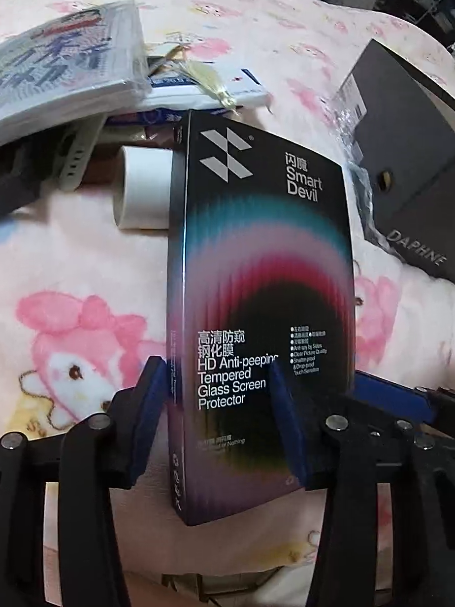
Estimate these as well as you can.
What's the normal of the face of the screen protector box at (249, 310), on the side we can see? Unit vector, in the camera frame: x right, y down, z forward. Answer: [0.48, -0.07, -0.88]
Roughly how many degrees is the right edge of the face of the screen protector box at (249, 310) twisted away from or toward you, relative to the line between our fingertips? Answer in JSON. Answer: {"direction": "away", "degrees": 26}
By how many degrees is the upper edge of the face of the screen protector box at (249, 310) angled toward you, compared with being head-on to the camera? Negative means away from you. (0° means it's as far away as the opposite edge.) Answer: -3
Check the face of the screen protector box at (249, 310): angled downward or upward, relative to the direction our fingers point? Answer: Up
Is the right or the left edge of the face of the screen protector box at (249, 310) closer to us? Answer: The left edge
